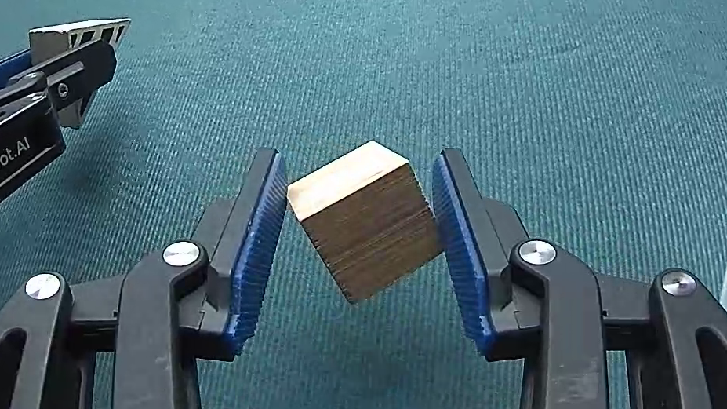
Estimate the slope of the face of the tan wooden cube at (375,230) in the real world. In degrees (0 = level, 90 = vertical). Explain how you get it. Normal (right, down, forward): x=0.24, y=0.39, z=-0.89
Up: x=-0.15, y=-0.38, z=-0.91
Result: 51 degrees.
